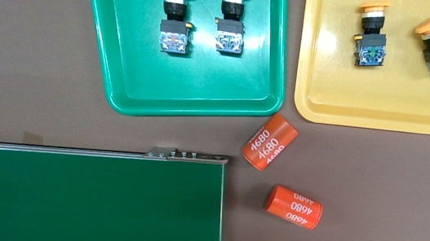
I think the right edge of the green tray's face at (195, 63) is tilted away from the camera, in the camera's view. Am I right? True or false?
False.
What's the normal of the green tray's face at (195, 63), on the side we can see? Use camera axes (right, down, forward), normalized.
(-0.12, 0.11, -0.99)
